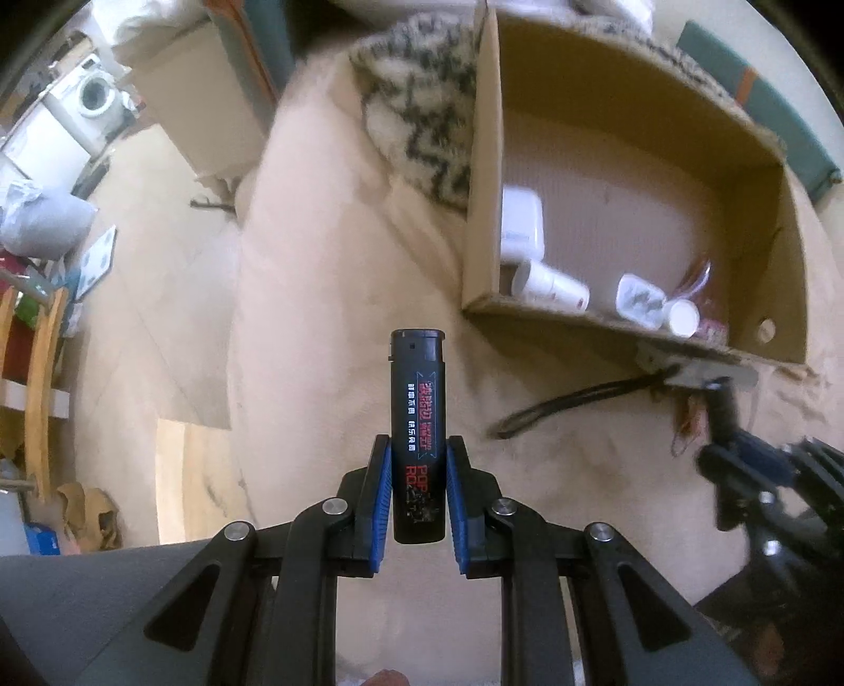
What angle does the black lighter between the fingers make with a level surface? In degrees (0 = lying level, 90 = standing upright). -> 1°
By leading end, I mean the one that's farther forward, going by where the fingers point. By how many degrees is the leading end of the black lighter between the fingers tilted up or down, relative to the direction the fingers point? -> up by 62°
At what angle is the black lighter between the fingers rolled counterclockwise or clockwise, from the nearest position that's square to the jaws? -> 0°
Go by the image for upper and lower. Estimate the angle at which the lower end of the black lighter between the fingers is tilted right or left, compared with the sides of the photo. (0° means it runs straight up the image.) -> left by 1°
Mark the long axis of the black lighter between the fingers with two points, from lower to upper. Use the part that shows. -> [417, 543] and [419, 329]
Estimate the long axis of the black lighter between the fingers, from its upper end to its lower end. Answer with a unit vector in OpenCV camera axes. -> [-0.01, 0.96, -0.27]
